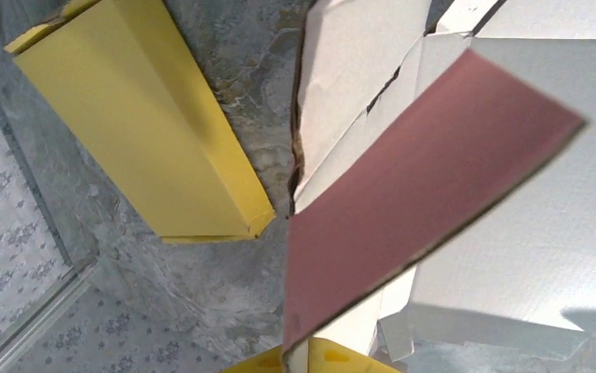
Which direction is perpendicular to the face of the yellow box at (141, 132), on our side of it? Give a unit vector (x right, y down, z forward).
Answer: [-0.37, 0.61, -0.70]
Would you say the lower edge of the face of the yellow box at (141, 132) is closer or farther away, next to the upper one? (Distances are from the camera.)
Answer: farther away
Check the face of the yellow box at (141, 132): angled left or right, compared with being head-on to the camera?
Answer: left
